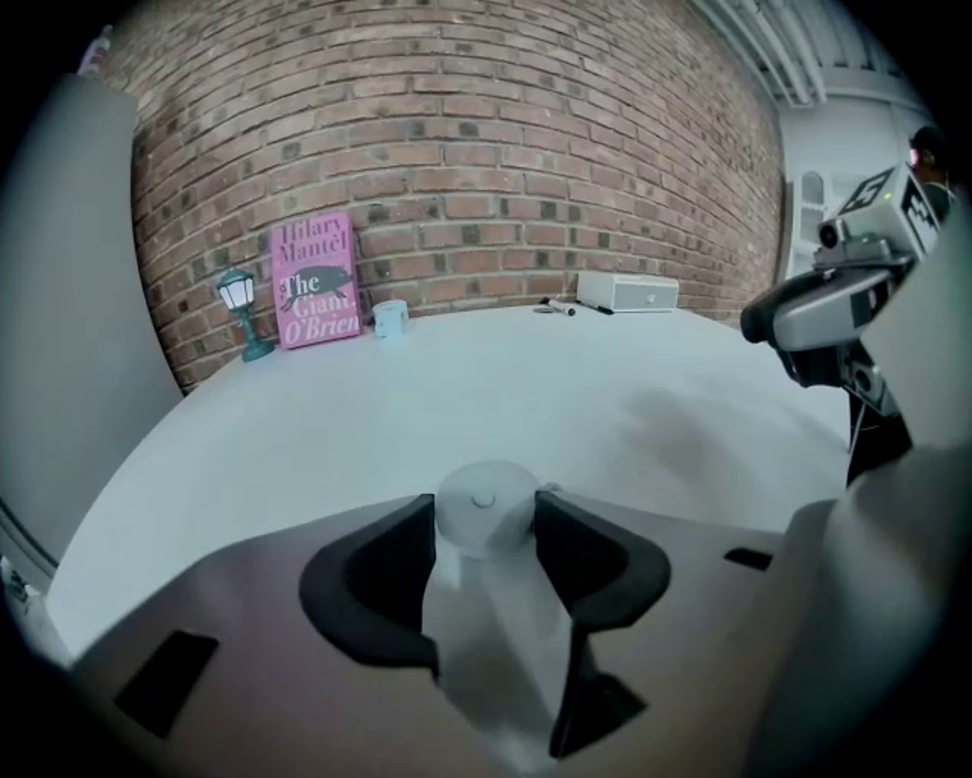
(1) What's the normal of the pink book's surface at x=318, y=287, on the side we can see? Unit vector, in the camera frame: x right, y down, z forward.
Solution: [0.29, 0.20, -0.94]
